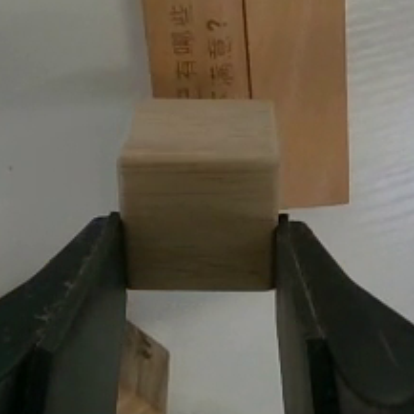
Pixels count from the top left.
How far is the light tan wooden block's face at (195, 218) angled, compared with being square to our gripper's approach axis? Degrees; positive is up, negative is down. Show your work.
Normal (right, down, forward): [-0.08, 0.41, -0.91]
Fingers: [0.01, -0.82, 0.57]
Result: 31

